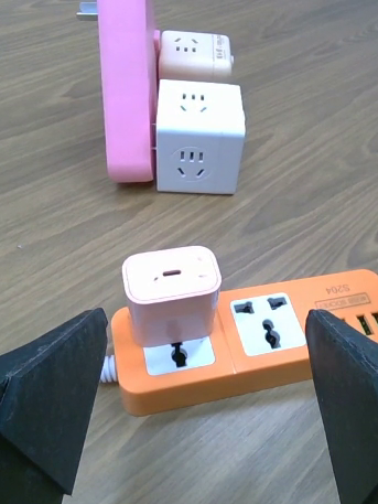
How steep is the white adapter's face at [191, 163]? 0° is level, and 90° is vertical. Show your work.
Normal (right, down, forward): x=0.02, y=0.77, z=-0.63
Up: x=0.05, y=-0.63, z=-0.78
Result: 89 deg
